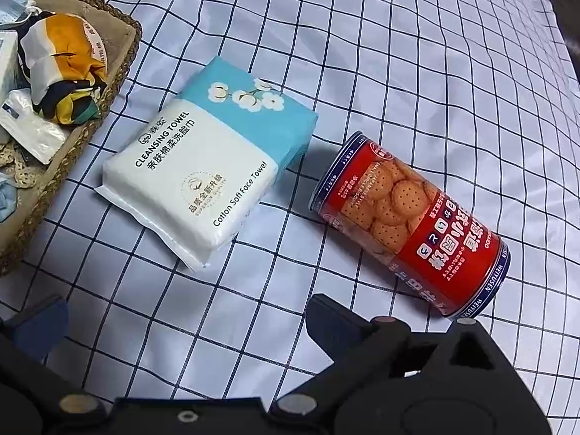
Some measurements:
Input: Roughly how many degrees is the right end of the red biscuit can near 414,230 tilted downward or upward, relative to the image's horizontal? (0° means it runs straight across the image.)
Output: Downward by 38°
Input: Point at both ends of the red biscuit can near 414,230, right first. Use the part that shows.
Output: 493,296 and 329,168
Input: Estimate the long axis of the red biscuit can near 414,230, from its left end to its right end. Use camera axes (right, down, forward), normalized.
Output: x=0.79, y=0.58, z=-0.20
